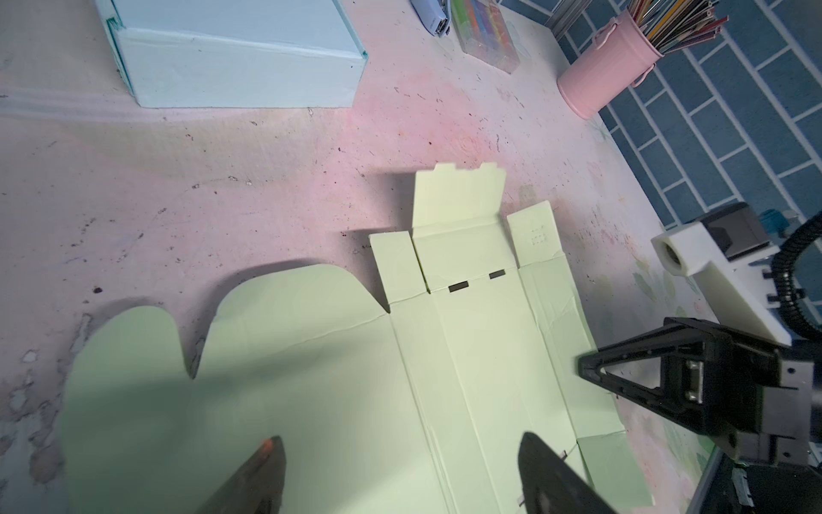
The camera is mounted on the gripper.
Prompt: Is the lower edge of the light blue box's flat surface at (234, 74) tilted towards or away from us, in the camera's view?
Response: Away

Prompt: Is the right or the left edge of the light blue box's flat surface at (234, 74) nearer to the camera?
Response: Left

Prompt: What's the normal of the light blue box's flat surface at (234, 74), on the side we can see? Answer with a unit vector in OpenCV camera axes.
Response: (0.49, 0.84, -0.23)

